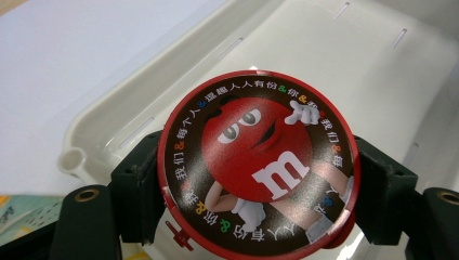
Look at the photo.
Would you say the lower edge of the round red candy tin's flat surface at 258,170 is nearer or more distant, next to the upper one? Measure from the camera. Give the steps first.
Normal (right, down, forward): (0.02, -0.40, -0.91)
Result: nearer

